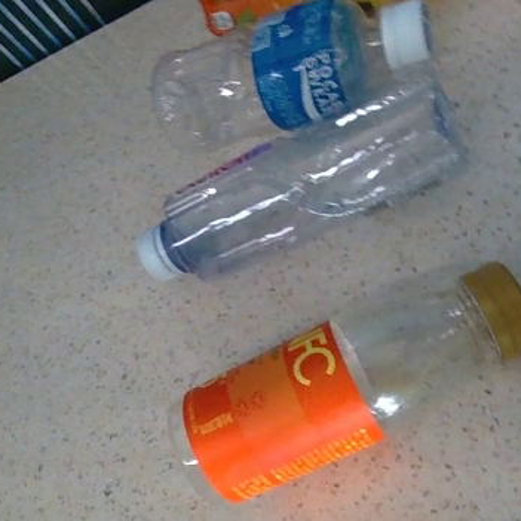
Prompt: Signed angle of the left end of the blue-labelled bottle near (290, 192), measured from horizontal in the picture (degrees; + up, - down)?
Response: -25

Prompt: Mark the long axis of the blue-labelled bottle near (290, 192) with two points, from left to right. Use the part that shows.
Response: (143, 262) and (454, 115)

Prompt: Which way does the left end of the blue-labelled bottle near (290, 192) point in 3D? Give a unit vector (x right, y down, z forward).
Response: x=-0.90, y=0.40, z=0.16

